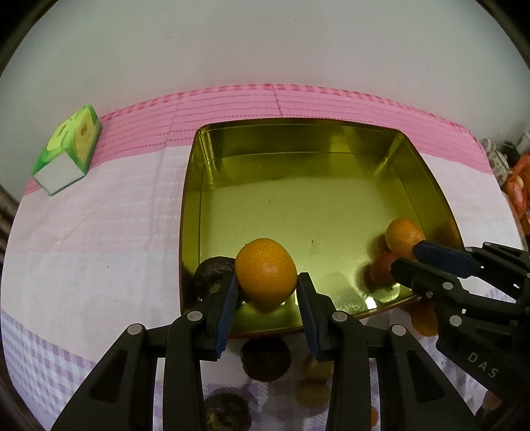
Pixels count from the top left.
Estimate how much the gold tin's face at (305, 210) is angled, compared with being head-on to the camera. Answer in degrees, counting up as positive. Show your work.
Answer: Normal (right, down, forward): (0.03, -0.48, -0.87)
Result: 31
